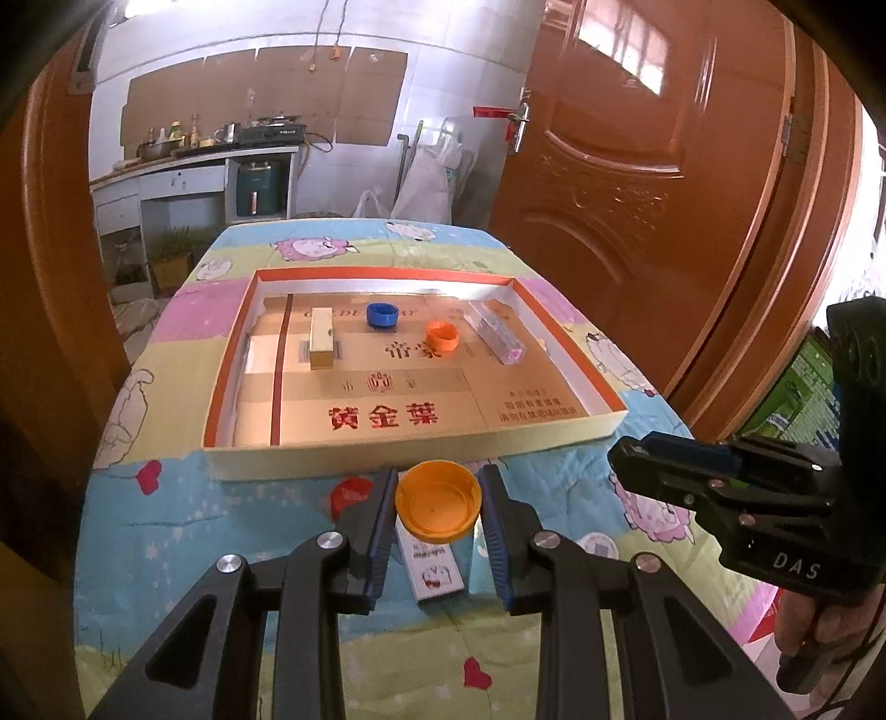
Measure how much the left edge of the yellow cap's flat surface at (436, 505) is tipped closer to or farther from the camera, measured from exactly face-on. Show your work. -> Normal (right, down, forward): (0.01, -0.62, -0.79)
Result: 0 degrees
